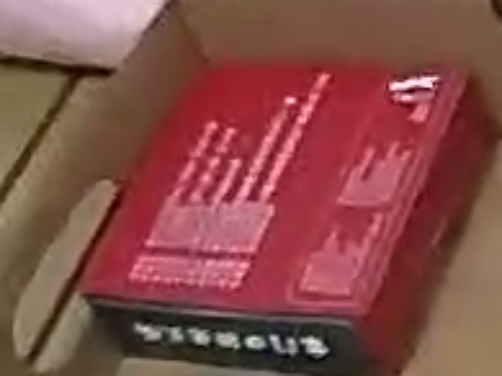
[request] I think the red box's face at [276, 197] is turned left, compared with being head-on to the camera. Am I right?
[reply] Yes.
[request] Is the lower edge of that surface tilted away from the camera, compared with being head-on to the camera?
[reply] No.
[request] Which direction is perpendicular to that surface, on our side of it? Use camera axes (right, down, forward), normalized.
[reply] [-0.36, -0.66, -0.66]
